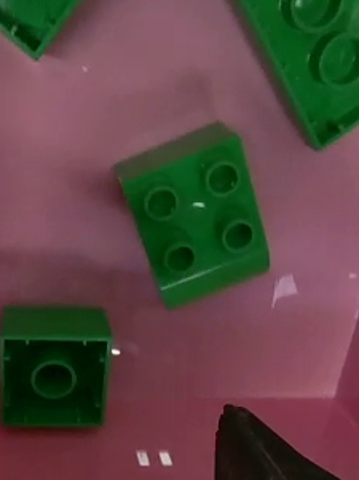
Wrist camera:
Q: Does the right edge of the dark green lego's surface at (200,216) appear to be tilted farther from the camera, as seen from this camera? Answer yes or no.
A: Yes.
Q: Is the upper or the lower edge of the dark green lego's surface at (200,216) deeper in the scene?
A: The lower edge.
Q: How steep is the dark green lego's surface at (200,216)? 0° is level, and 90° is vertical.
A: 4°.
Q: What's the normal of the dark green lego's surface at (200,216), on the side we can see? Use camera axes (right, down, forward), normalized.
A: [0.18, 0.28, -0.94]
